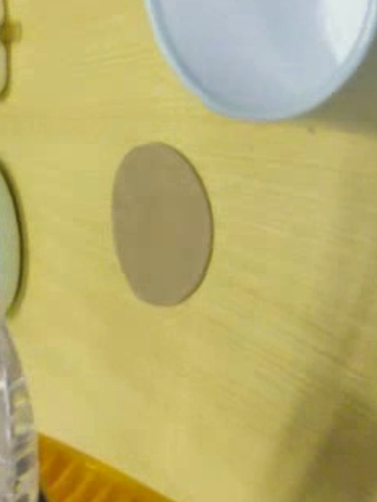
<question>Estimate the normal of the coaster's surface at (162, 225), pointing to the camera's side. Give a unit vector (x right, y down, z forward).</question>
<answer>(-0.81, 0.04, -0.59)</answer>
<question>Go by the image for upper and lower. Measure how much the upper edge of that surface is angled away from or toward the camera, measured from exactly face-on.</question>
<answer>3 deg toward the camera.</answer>
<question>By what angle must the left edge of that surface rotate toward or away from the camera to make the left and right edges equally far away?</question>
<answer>Turn it 57 deg toward the camera.</answer>
